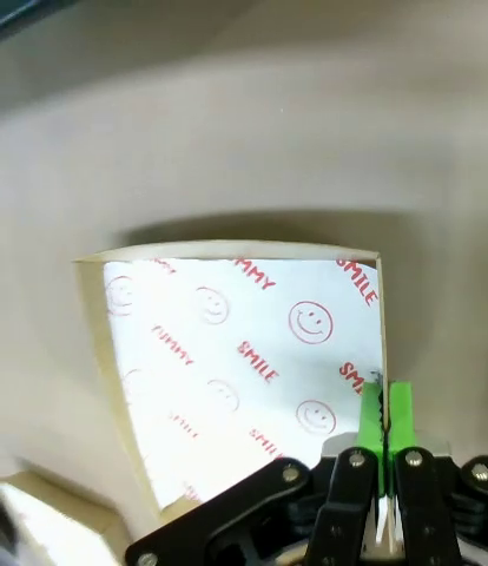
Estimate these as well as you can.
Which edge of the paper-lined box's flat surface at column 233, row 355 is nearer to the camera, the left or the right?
Right.
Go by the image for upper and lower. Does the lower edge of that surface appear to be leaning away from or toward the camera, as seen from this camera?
Away.
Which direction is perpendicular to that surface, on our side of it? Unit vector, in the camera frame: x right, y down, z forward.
[-0.46, 0.25, -0.85]
